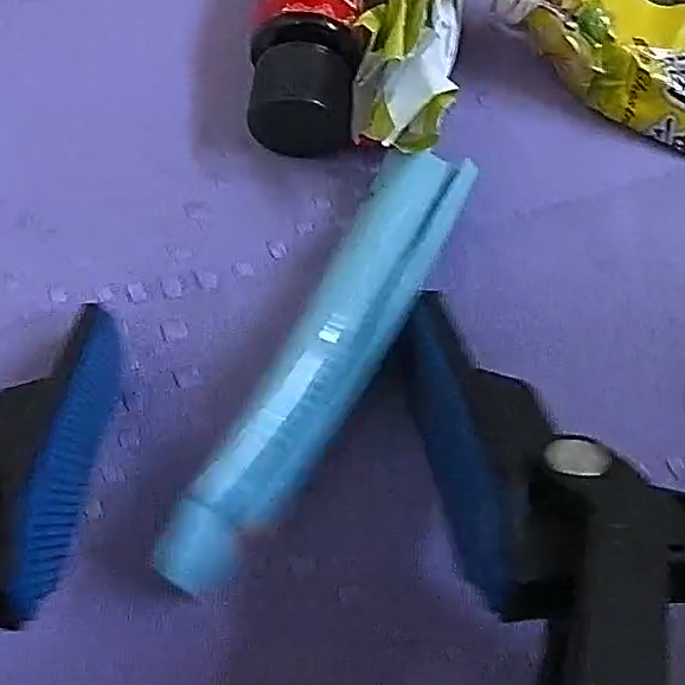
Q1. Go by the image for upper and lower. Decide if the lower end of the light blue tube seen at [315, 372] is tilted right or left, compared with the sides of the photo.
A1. left

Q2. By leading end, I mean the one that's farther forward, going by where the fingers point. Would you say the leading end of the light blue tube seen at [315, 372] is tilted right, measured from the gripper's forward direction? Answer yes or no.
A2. yes

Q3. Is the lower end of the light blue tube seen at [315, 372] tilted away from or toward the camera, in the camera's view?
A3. toward

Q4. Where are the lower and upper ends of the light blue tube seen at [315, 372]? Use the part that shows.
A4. [176, 589] and [443, 146]

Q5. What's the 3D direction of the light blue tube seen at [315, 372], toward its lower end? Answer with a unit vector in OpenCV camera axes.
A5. (-0.46, 0.81, -0.36)

